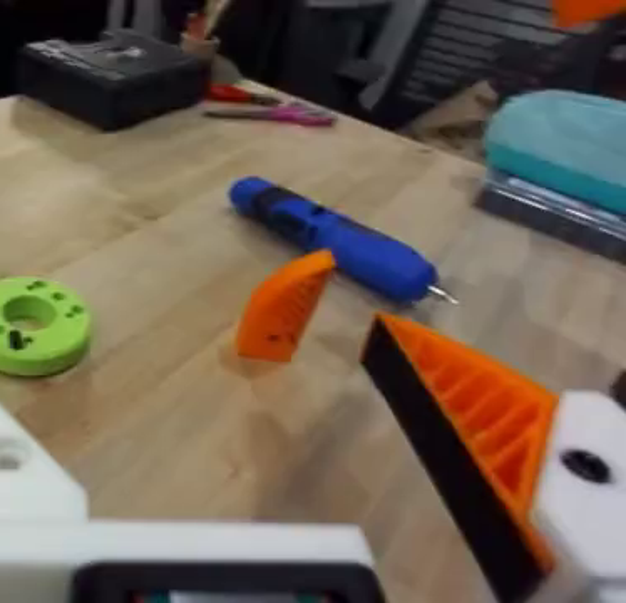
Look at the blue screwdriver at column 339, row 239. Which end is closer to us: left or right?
the right end

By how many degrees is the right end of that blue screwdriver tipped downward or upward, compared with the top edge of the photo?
28 degrees downward

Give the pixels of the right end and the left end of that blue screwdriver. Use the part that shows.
column 457, row 302 and column 234, row 183

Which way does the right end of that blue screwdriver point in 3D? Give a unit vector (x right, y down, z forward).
(0.79, 0.52, -0.32)

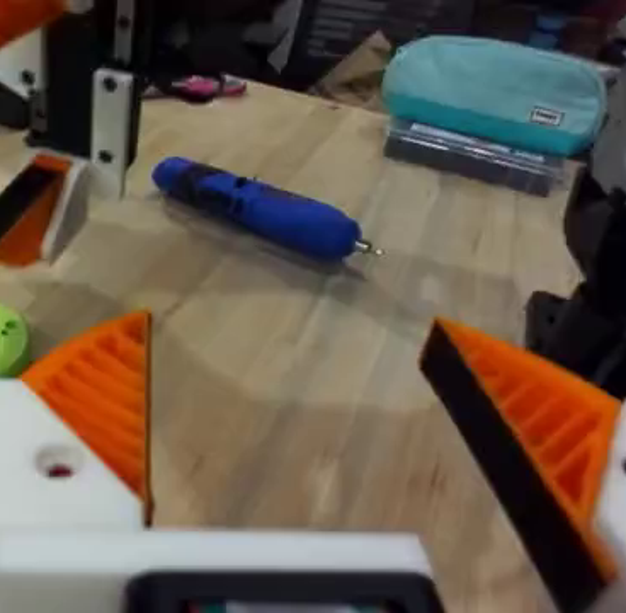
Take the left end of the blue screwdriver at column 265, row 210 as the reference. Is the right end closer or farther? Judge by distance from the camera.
closer

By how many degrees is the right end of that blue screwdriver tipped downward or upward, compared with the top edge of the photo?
21 degrees downward

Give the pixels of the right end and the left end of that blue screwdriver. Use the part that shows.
column 381, row 256 and column 155, row 167

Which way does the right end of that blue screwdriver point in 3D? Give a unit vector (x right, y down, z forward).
(0.88, 0.41, -0.23)

